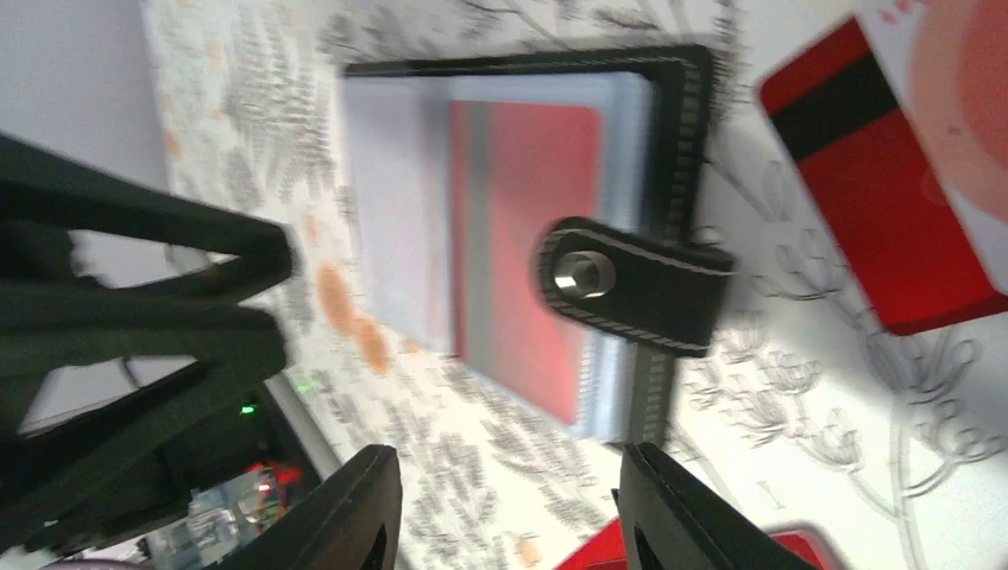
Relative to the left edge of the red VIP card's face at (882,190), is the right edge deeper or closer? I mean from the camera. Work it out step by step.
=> Normal (right, down, forward): (-0.74, 0.24, -0.62)
Result: Closer.
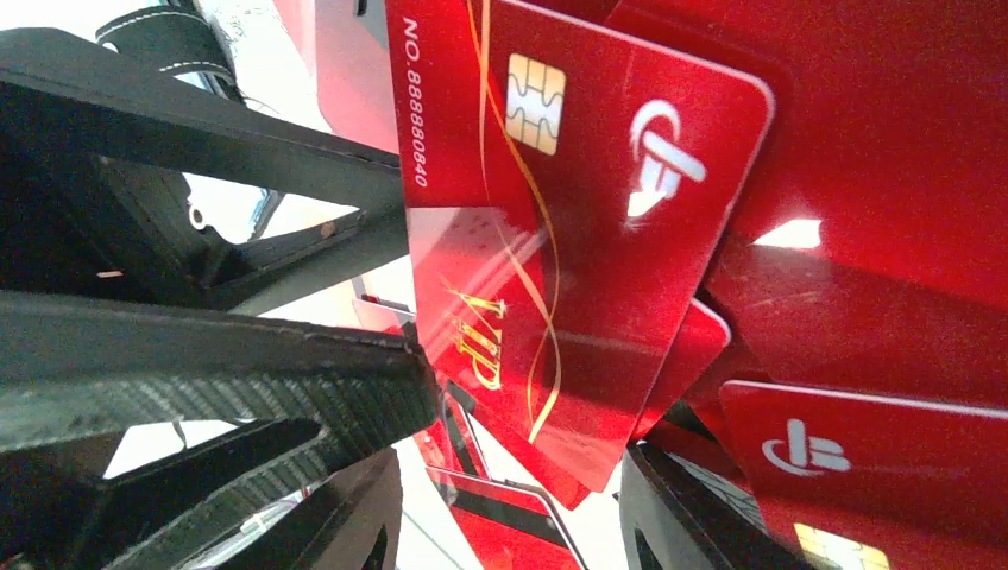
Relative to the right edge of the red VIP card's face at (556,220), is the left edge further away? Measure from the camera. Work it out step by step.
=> Normal (right, down, forward): (-0.63, 0.51, -0.59)
Result: Yes.
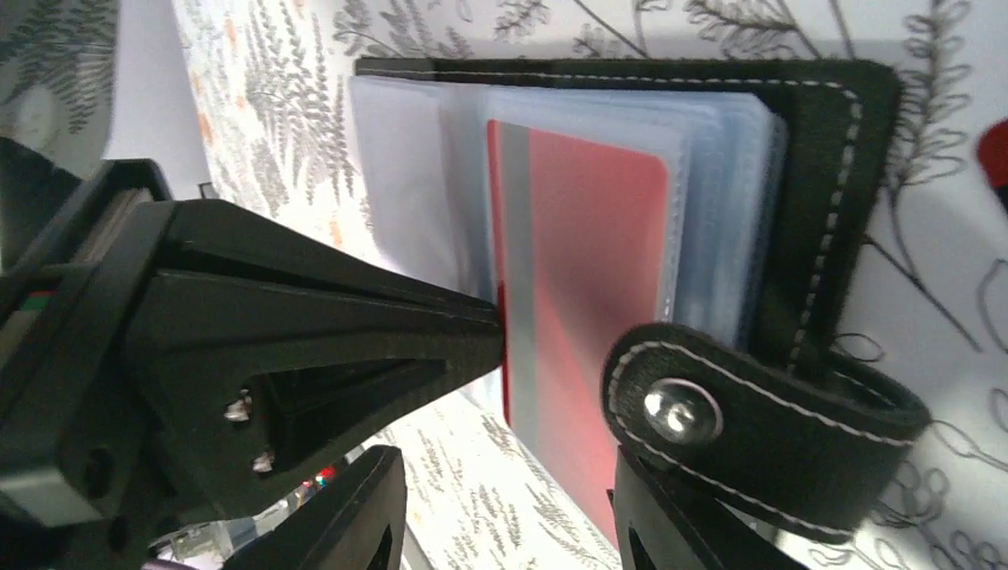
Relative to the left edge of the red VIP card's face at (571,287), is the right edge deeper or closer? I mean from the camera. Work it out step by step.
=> Normal (right, down, forward): (-0.83, 0.27, -0.49)
Result: Closer.
